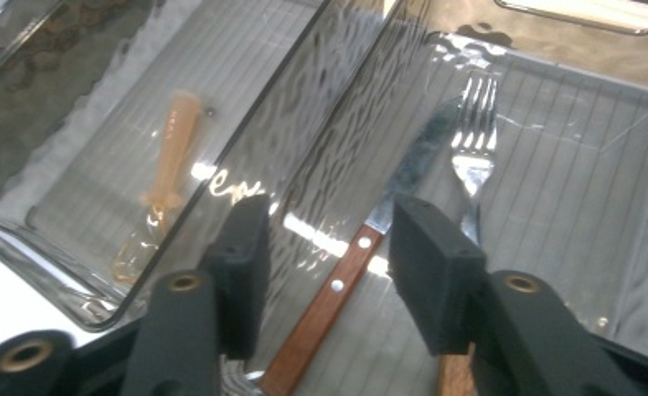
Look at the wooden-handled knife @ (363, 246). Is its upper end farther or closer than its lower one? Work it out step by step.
Ends: upper (455, 98); lower (268, 395)
Axis, lower to upper (right, down, forward): (0.54, -0.78, 0.30)
Result: Farther.
